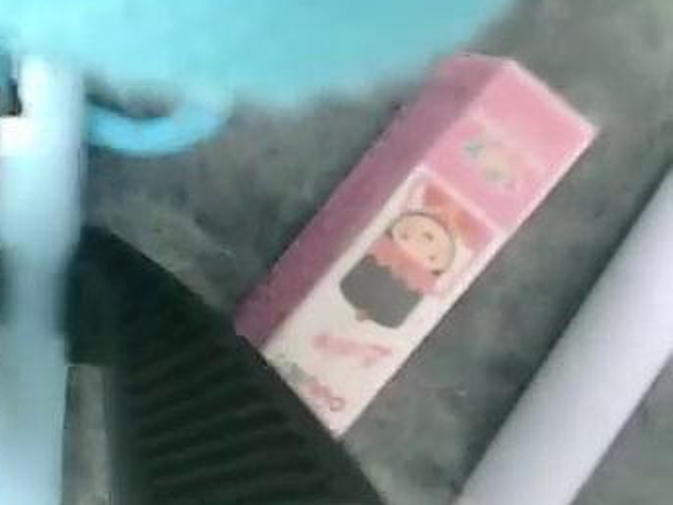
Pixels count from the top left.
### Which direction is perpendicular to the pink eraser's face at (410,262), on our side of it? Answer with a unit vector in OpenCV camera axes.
[0.29, 0.31, -0.90]

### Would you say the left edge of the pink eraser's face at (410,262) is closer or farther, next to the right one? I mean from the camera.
Closer

